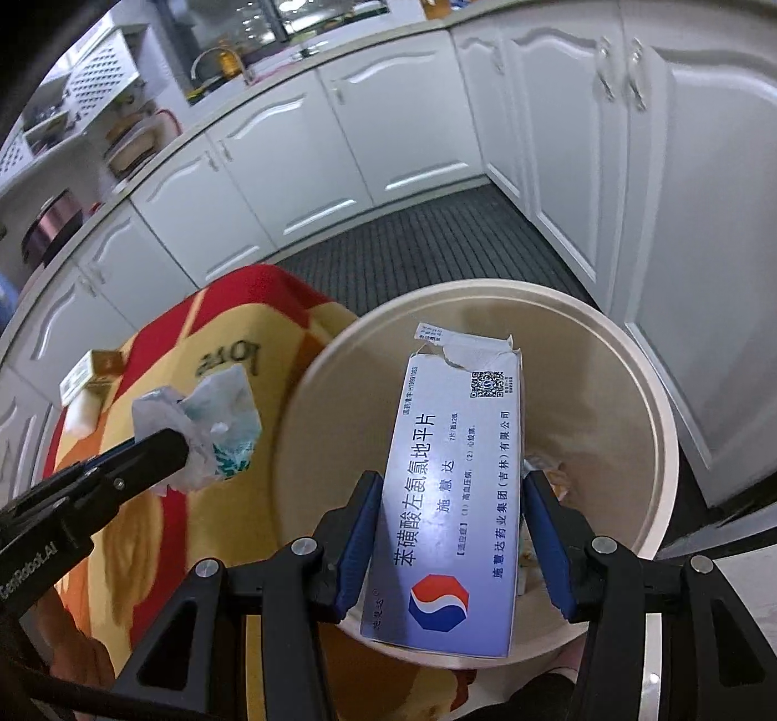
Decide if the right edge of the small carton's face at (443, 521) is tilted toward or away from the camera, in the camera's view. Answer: Toward the camera
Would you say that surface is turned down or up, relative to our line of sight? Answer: Up
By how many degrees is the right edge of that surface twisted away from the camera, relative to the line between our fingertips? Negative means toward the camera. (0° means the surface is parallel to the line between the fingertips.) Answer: -10
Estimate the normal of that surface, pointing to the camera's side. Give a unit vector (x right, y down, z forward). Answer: (-0.29, -0.65, -0.71)
